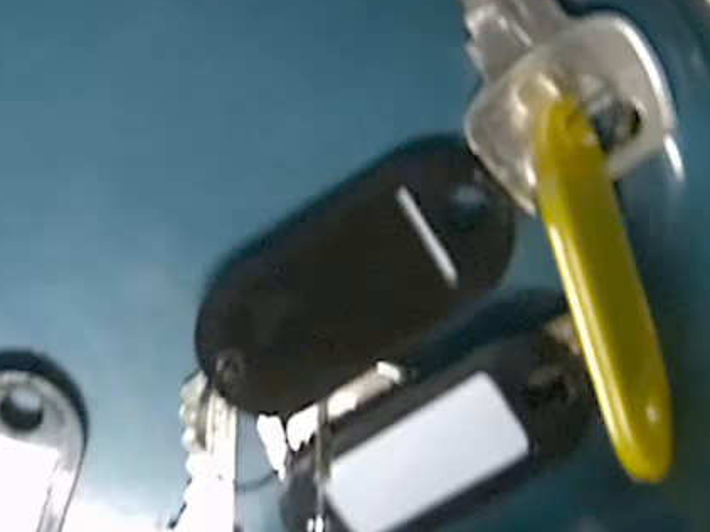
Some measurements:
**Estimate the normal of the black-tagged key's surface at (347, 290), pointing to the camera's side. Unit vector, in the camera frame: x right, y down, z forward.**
[-0.01, 0.29, -0.96]

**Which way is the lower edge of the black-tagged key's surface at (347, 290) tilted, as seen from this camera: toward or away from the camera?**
Away.

